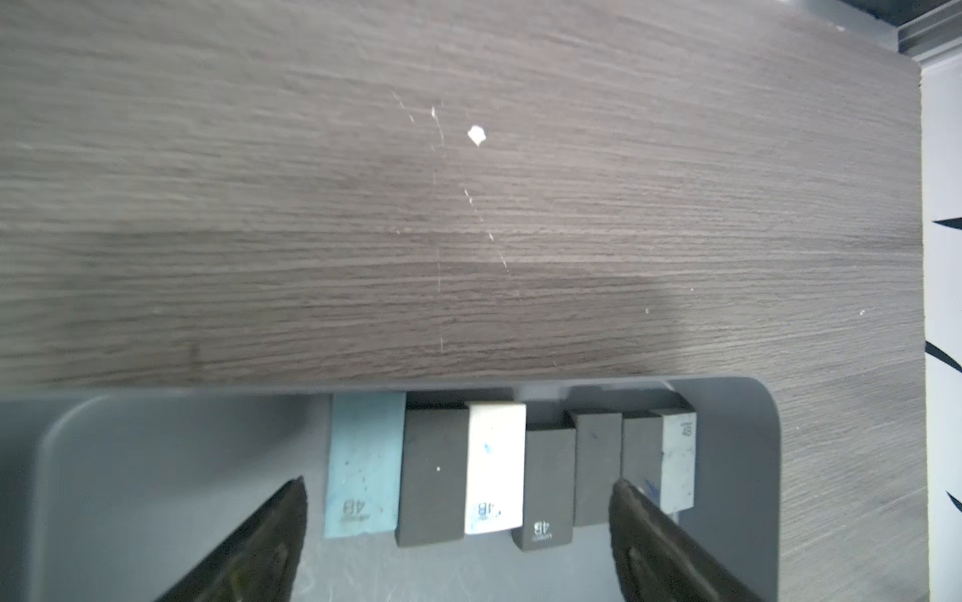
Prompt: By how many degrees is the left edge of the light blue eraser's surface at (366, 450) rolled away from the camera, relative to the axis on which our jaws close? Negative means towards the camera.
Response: -18

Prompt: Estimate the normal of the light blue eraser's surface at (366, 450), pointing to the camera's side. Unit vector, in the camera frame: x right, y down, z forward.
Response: x=0.34, y=-0.06, z=-0.94

